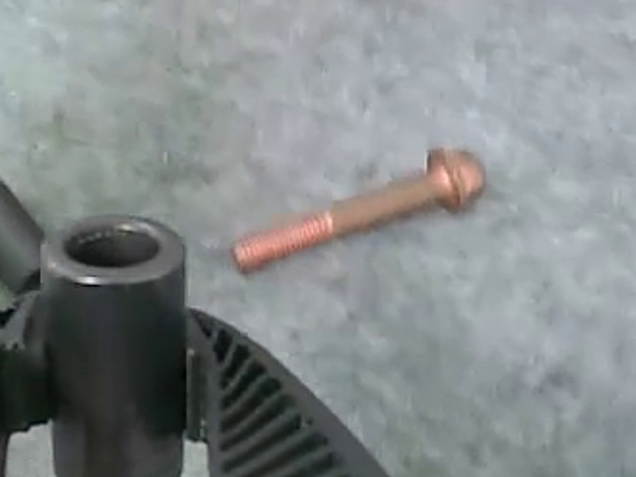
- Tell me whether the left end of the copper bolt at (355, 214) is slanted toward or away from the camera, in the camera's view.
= toward
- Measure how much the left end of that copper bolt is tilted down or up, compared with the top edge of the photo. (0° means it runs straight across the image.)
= 19 deg down
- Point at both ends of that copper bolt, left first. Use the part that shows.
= (234, 256) and (484, 170)
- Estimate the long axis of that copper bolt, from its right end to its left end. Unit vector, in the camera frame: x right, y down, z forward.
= (-0.93, 0.33, -0.16)
